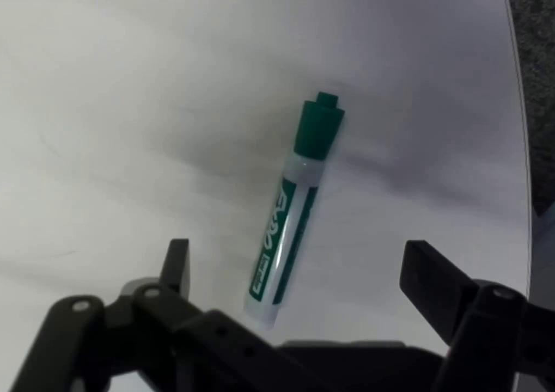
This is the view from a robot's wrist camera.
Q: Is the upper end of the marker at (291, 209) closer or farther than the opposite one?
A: Closer
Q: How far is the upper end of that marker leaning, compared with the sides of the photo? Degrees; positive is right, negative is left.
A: 18
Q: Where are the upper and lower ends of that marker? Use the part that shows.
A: (329, 94) and (254, 324)
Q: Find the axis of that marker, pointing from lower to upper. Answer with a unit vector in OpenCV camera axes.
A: x=0.28, y=-0.91, z=-0.29
